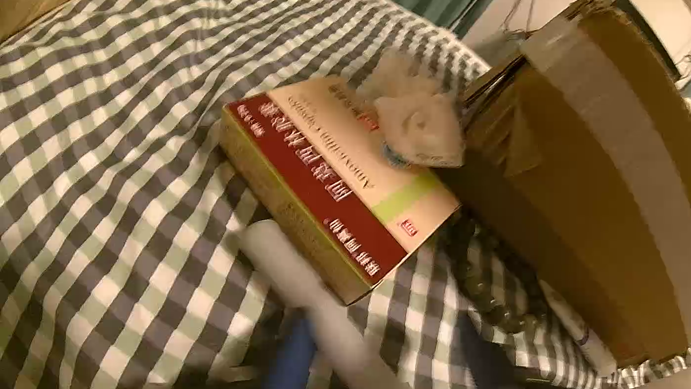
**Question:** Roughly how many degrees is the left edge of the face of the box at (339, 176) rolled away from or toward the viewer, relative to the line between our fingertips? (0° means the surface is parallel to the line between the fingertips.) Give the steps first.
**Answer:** Normal (right, down, forward): x=0.34, y=-0.53, z=-0.78
Line between the fingertips: x=0.99, y=0.00, z=-0.11
Result: 25 degrees toward the viewer.

